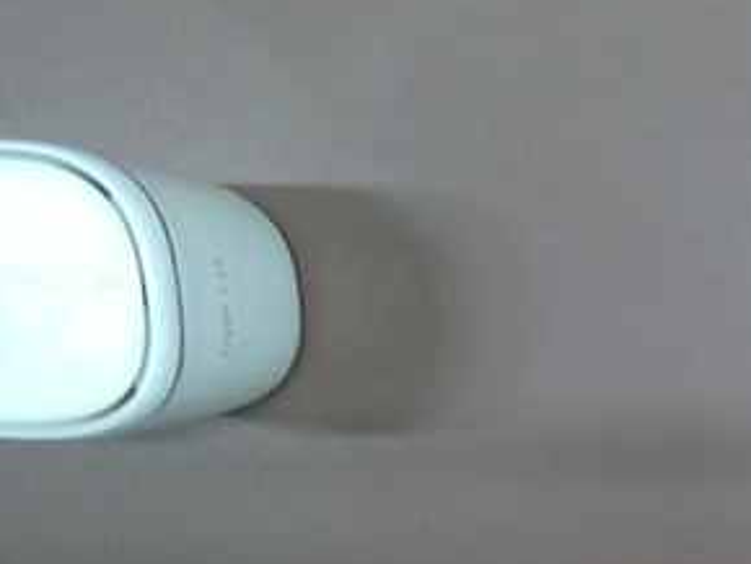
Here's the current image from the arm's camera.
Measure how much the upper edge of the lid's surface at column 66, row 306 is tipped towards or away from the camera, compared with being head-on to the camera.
towards by 6 degrees
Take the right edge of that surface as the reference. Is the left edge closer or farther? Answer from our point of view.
farther
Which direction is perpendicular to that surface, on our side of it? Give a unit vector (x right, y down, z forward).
x=-0.36, y=0.04, z=-0.93
